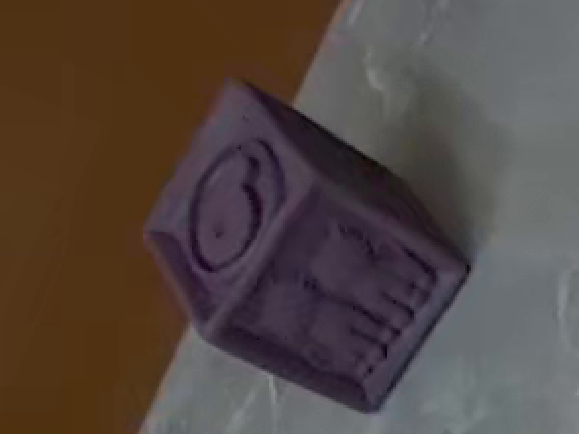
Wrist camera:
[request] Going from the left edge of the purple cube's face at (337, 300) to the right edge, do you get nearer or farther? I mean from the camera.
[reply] Farther
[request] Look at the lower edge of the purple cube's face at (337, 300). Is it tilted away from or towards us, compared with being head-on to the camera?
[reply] Away
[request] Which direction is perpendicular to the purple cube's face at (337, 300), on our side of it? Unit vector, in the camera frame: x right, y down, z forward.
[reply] x=0.30, y=0.45, z=-0.84
